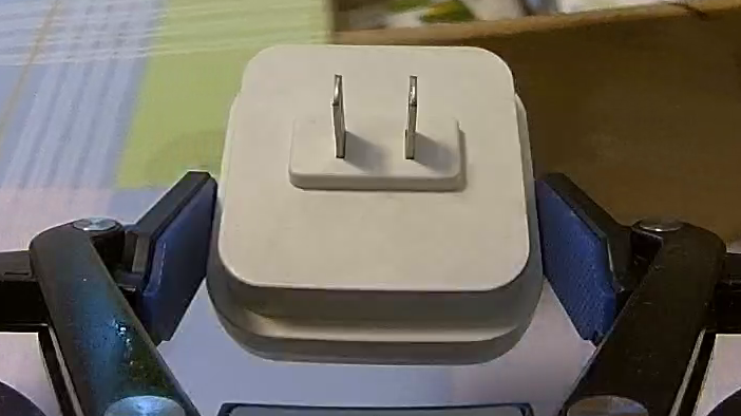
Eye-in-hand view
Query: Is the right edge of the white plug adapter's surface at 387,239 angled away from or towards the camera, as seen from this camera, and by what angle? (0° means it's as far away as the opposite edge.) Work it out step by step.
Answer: Normal (right, down, forward): [-0.04, -0.54, -0.84]
Result: 1° towards.
